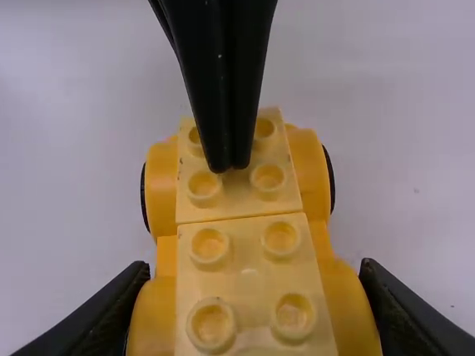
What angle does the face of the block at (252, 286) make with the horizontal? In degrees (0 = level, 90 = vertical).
3°

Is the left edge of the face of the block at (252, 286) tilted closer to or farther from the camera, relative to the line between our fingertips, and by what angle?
3° farther

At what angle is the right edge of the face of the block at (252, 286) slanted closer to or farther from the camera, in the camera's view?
4° closer

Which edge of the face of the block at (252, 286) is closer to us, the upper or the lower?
Lower

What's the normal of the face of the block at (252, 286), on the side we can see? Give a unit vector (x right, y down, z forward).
x=-0.11, y=-0.54, z=-0.83

